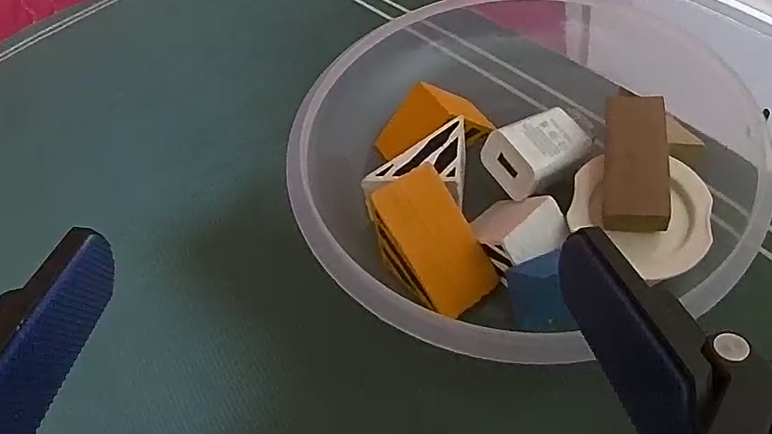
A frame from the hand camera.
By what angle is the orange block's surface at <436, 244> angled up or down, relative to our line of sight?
Up by 4 degrees
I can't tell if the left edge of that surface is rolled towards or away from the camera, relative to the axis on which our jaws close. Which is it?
Towards
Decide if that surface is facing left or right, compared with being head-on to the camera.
Right
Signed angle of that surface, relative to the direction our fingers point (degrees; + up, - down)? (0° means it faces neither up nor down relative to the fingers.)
36
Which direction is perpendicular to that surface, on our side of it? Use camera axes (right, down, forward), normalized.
(0.34, -0.10, -0.93)
